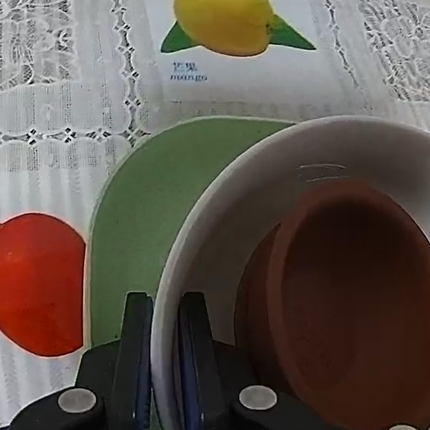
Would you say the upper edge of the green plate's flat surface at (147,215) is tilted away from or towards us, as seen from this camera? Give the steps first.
Normal (right, down, forward): [0.36, -0.32, -0.88]
Result: away

